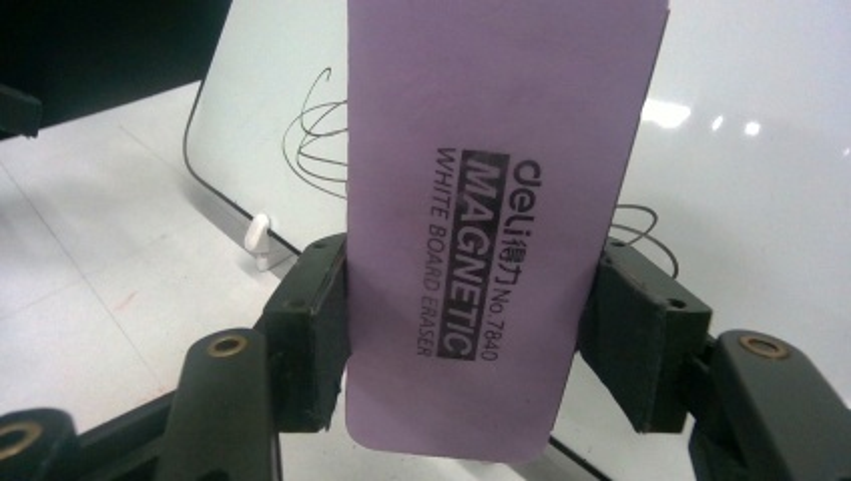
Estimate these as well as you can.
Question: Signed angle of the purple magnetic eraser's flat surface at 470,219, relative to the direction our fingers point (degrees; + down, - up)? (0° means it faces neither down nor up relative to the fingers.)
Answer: 1

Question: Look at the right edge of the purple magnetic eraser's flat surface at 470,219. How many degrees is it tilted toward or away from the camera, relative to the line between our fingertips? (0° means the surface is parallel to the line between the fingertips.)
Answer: 1° toward the camera

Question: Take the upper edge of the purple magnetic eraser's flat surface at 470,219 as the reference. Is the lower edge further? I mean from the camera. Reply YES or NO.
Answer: YES

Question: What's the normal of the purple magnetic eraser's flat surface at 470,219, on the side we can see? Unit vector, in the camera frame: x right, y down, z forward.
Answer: (0.00, 0.32, -0.95)

